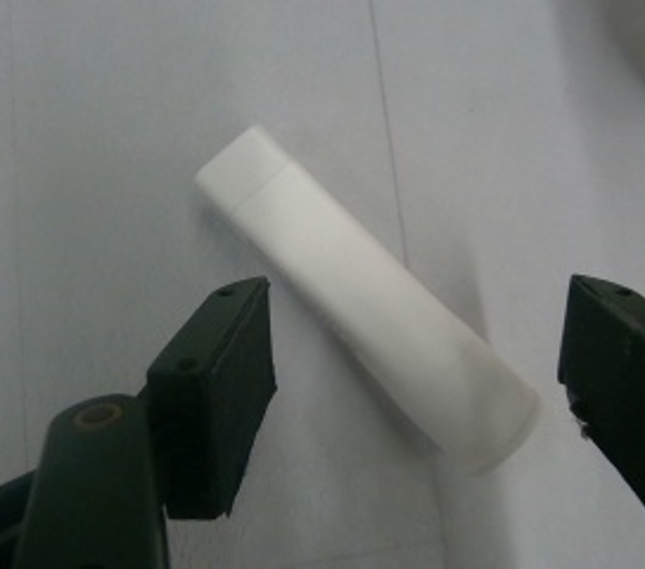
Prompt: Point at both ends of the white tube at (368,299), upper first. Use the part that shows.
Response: (224,149) and (513,451)

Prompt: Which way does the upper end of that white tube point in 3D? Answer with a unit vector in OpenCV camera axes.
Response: [-0.69, -0.72, 0.07]

